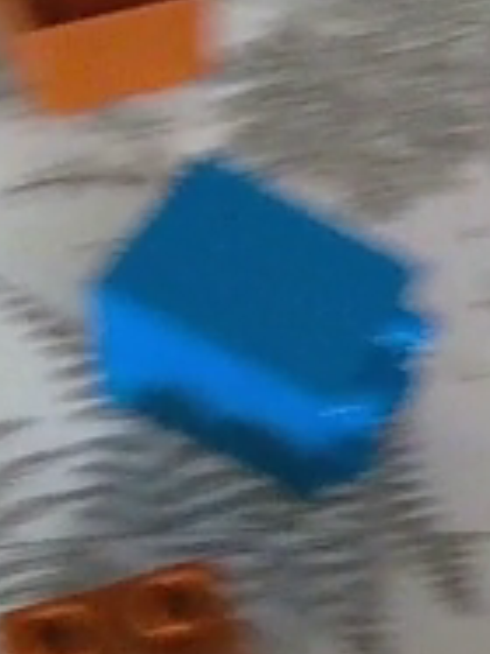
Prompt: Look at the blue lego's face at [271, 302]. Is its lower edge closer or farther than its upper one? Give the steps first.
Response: Normal (right, down, forward): x=0.06, y=-0.54, z=-0.84
Result: Closer

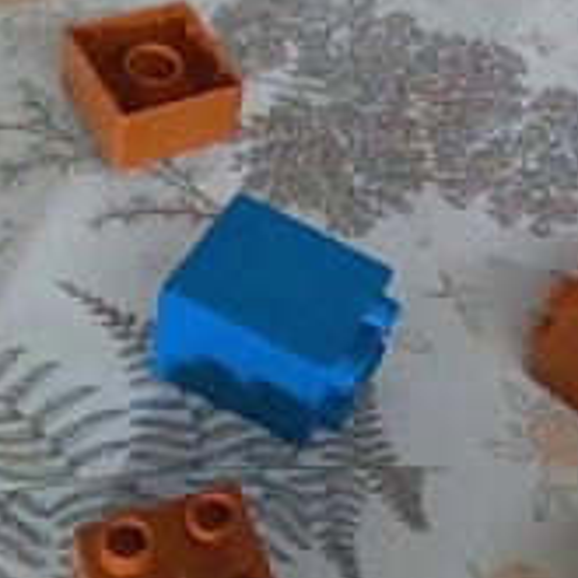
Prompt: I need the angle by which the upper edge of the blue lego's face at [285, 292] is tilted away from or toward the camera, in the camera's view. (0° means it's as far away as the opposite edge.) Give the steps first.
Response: Normal (right, down, forward): x=0.15, y=-0.56, z=-0.81
Result: Away by 34°

